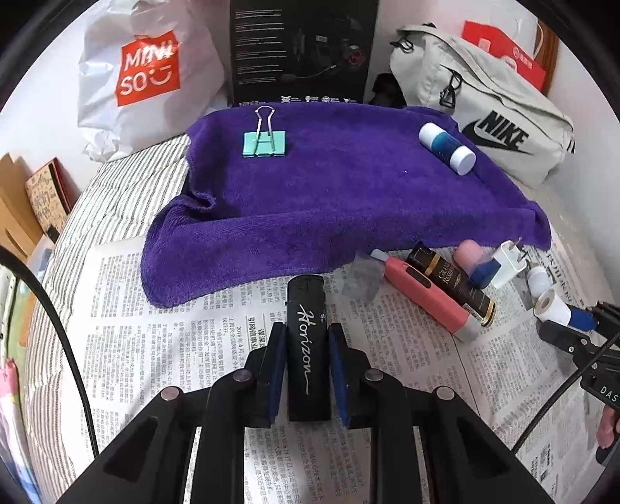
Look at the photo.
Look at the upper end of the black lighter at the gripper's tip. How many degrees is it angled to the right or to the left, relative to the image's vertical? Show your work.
Ends: upper (308,274); lower (309,422)
Result: 0°

